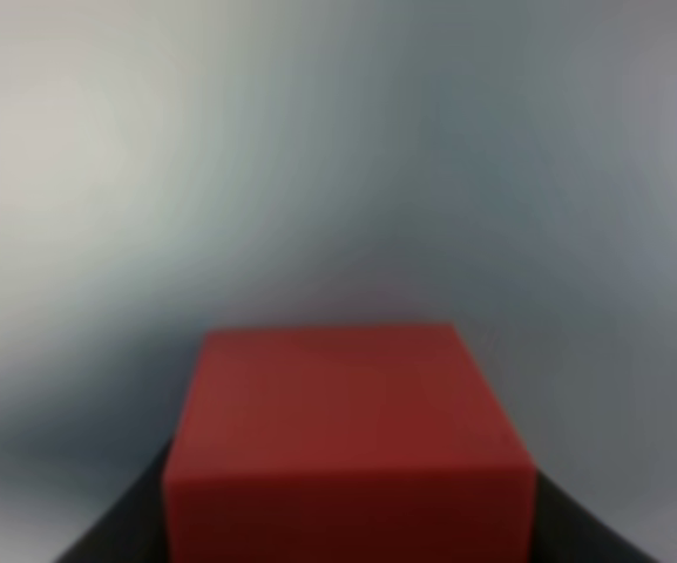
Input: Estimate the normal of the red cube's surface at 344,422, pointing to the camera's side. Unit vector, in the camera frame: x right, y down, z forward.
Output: (0.02, -0.87, -0.50)
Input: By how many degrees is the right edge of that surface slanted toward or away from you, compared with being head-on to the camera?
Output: away by 2 deg
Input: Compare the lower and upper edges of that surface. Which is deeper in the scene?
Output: upper
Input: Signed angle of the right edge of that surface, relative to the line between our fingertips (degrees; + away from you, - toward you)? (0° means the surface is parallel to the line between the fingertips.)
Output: 0
